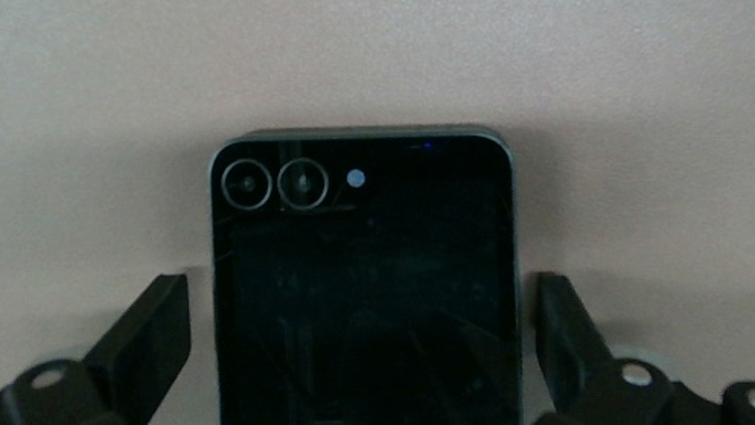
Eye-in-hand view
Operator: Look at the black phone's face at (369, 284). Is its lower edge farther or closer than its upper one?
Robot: Farther
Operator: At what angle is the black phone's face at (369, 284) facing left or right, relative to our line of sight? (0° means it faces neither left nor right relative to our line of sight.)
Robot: Left by 6°
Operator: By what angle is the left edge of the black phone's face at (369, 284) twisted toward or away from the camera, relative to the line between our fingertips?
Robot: Away from the camera by 3°
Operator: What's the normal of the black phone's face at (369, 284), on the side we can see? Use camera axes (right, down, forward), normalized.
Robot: (-0.09, 0.27, -0.96)
